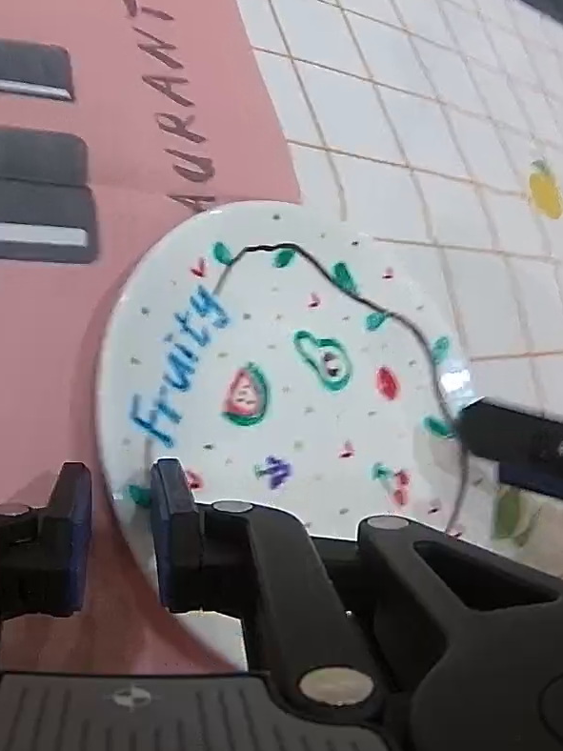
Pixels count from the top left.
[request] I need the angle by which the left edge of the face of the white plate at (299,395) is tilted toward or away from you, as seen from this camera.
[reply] Toward by 39 degrees.
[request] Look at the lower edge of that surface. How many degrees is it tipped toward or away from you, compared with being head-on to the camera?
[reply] Toward by 19 degrees.
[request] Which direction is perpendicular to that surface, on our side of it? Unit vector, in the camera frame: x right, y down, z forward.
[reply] x=0.59, y=-0.27, z=-0.76
